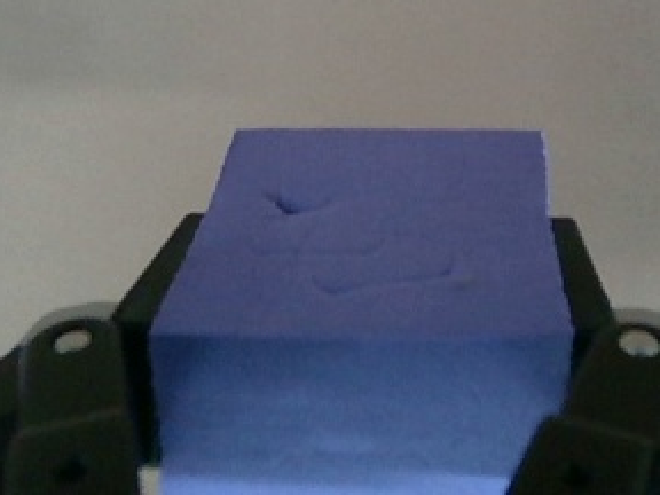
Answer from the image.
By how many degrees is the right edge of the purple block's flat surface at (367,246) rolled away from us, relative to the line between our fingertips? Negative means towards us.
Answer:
3
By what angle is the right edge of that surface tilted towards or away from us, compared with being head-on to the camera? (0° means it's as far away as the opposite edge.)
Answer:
Towards us by 1°
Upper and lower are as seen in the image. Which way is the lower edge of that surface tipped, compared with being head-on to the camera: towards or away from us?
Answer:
Towards us
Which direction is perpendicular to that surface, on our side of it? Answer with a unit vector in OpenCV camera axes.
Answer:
[-0.03, -0.81, -0.59]
